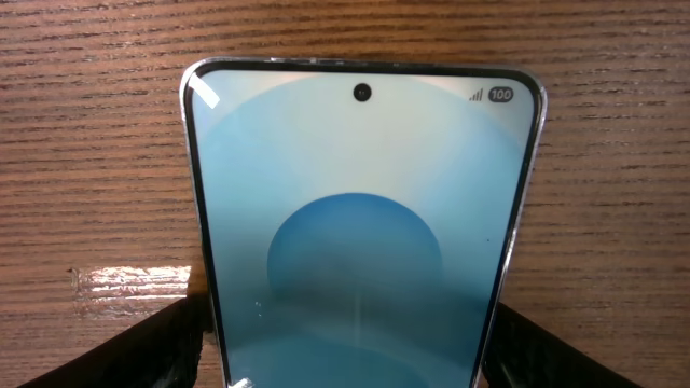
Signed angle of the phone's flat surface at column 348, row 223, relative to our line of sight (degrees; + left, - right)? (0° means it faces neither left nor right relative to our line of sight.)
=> -1
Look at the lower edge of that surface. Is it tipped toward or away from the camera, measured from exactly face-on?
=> away
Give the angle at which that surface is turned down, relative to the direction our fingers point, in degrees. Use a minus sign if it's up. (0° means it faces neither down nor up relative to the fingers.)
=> -6
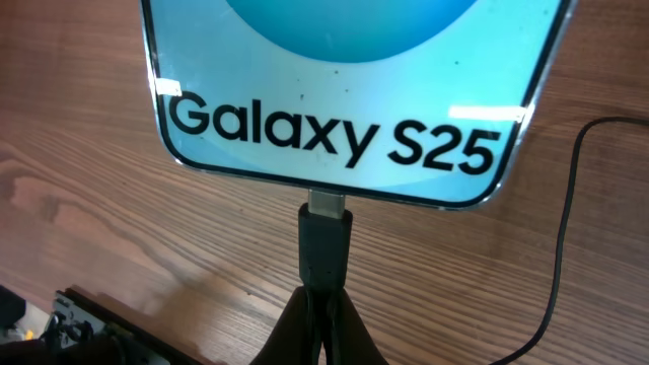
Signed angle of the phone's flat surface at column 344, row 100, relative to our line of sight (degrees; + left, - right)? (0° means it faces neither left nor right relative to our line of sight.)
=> 5
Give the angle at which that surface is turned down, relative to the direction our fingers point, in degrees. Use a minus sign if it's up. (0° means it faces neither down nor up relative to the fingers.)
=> -1
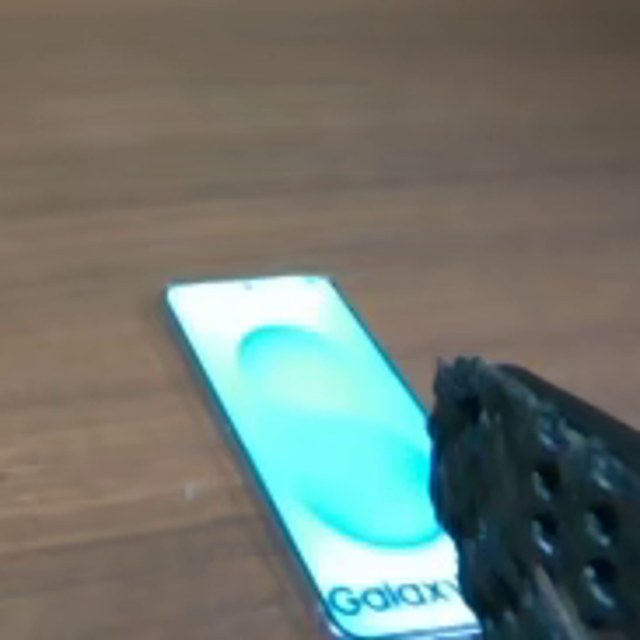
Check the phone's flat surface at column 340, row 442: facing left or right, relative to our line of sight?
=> right
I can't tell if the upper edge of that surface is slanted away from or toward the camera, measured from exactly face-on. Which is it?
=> away
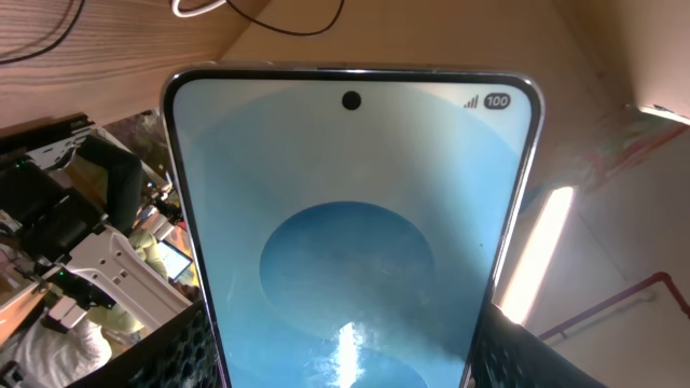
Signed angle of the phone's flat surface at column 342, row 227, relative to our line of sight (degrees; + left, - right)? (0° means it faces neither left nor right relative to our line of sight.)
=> 3
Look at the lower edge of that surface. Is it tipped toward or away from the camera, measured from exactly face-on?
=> away
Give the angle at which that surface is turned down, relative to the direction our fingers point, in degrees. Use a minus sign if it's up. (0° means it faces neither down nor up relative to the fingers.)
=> 1
